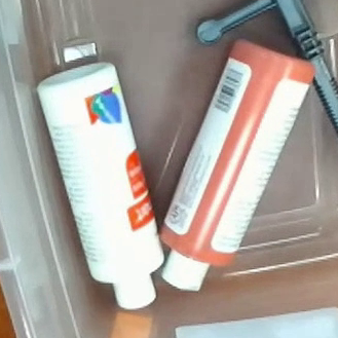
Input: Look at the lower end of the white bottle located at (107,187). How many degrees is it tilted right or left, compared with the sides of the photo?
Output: 13 deg right
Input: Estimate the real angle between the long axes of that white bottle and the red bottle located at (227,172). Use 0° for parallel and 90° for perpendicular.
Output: 26 deg
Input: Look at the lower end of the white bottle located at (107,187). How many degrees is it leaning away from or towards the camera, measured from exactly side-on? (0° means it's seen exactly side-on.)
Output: 30 deg away from the camera
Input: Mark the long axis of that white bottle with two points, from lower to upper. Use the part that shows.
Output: (135,310) and (79,66)
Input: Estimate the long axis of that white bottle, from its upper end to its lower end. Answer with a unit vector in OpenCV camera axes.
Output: [0.15, 0.86, 0.48]
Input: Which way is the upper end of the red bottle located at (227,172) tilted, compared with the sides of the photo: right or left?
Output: Right
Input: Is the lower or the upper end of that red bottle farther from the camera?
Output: The lower end
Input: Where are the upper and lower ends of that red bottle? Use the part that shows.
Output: (276,51) and (180,289)
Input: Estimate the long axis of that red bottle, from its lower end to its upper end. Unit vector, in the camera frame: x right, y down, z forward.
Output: [0.29, -0.83, -0.47]
